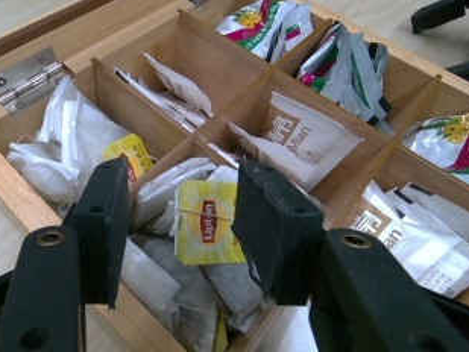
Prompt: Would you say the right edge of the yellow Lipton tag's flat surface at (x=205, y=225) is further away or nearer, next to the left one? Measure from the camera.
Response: Further away

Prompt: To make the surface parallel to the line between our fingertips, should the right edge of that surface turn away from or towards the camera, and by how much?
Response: Turn it towards the camera by 22°

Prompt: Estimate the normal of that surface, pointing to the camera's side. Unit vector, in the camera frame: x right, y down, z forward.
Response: x=0.58, y=-0.06, z=-0.81

